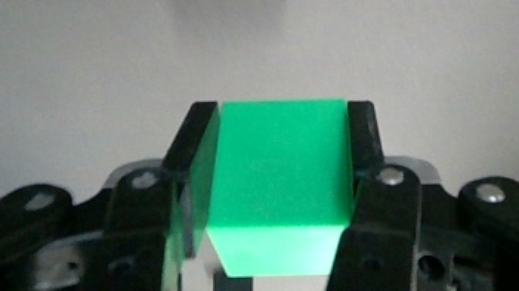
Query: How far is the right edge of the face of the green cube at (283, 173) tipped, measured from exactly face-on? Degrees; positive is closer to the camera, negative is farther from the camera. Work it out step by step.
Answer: Normal (right, down, forward): [-0.15, -0.56, -0.82]
Result: 8
